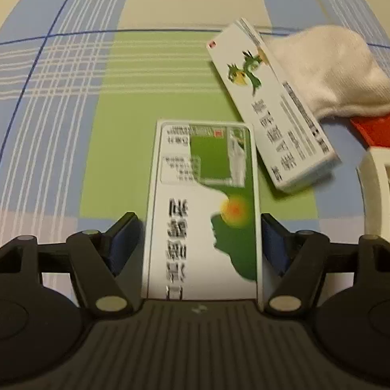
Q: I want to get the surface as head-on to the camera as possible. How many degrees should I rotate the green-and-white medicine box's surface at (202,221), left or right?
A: Turn it 2° left
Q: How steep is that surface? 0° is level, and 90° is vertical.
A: 3°
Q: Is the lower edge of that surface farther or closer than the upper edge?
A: Closer
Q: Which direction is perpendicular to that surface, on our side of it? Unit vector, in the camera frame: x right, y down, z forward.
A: (0.01, -0.38, -0.92)
